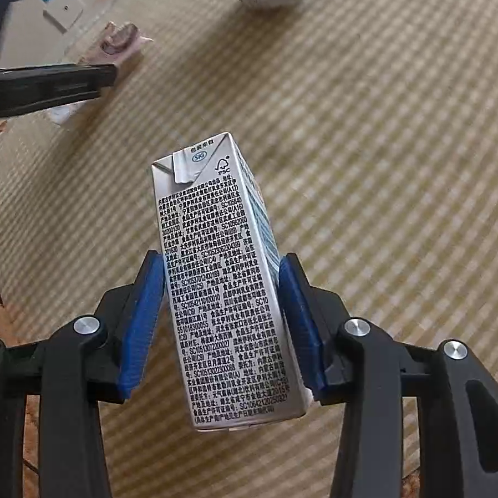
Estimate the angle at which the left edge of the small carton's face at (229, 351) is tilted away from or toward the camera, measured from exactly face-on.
22° away.
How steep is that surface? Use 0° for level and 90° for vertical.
8°.
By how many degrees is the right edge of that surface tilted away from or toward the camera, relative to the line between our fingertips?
24° toward.
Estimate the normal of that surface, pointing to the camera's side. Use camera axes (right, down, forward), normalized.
[-0.33, -0.30, -0.90]
